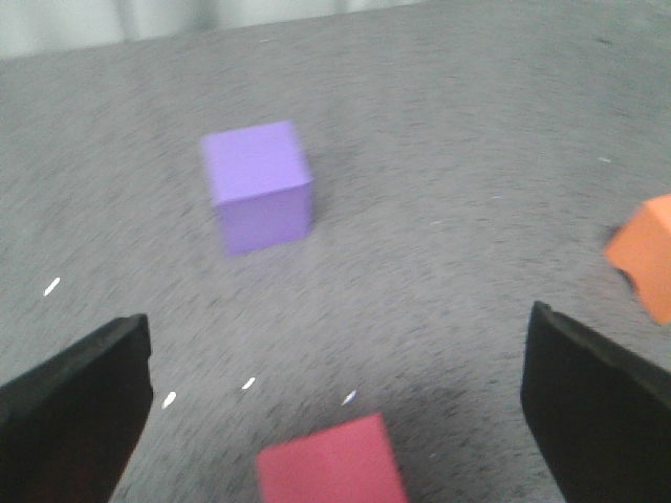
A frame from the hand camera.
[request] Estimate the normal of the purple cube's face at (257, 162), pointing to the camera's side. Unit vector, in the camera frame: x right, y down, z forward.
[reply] (0.02, -0.56, -0.83)
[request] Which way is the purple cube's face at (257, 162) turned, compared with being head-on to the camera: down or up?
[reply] Up.
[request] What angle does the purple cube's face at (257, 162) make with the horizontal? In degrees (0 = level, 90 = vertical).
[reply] 1°.
